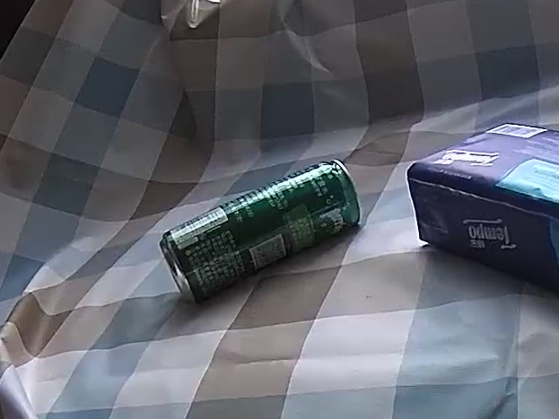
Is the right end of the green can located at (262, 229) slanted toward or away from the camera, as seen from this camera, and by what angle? Away by 9 degrees
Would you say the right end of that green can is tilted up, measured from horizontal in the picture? Yes
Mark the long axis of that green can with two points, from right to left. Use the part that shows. (355, 188) and (171, 274)
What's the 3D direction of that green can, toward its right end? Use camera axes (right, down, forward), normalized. [0.90, -0.39, 0.19]
